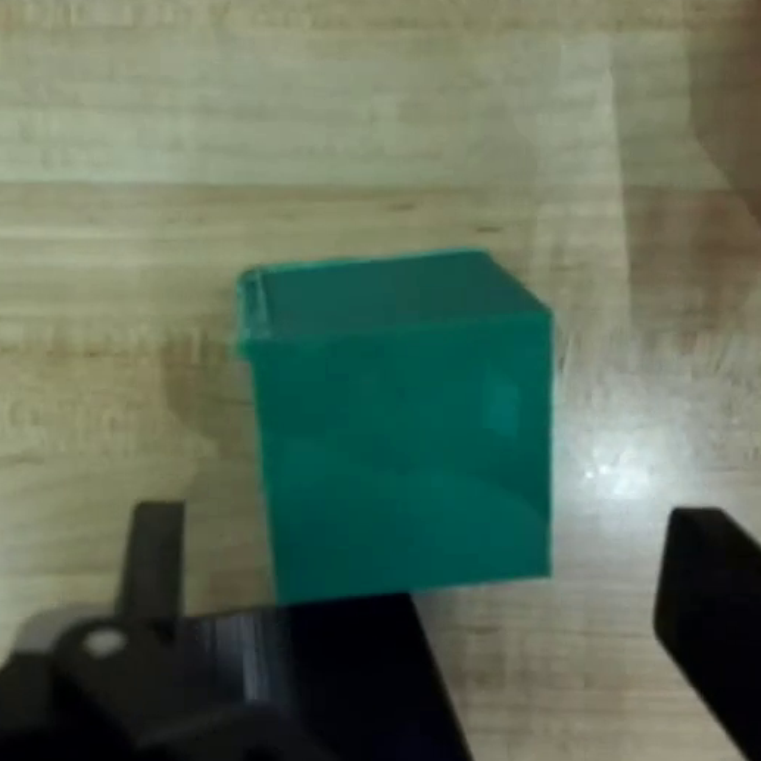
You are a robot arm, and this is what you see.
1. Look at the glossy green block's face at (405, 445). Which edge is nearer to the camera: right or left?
The left edge.
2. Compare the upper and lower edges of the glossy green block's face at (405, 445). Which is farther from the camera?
The lower edge.
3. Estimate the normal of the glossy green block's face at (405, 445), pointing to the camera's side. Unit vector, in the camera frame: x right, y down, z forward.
(0.13, 0.30, -0.94)
